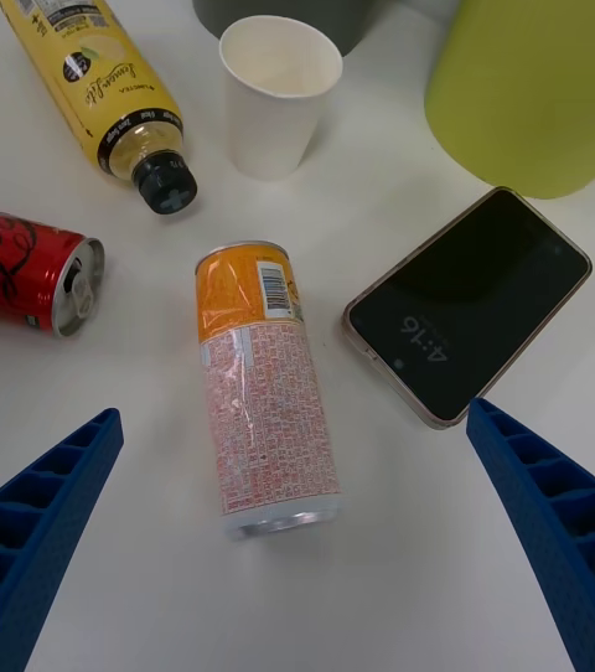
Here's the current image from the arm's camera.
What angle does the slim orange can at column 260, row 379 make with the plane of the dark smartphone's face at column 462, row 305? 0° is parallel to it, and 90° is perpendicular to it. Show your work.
Ends: lower column 286, row 528; upper column 236, row 243
Axis, upper to lower (right, down, forward): x=0.20, y=0.91, z=-0.35
Other normal: x=0.19, y=-0.38, z=-0.91
Result: 1°
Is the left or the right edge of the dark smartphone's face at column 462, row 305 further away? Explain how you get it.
Normal (right, down, forward): x=0.19, y=-0.38, z=-0.91
Result: right
